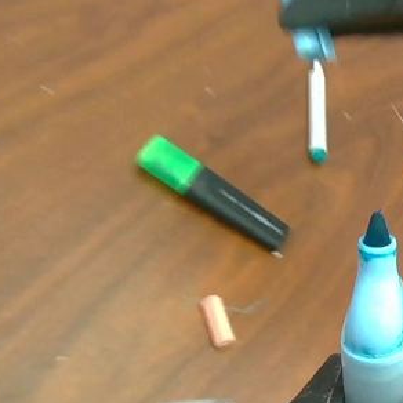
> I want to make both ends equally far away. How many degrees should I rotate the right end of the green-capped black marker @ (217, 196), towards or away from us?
turn it away from us by 2°
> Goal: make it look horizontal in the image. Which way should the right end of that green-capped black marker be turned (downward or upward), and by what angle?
turn it up by 34°
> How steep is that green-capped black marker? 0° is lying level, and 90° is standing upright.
3°
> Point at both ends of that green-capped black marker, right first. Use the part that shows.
(284, 242) and (143, 146)
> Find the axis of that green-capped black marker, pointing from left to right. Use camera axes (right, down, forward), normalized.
x=0.82, y=0.57, z=-0.05
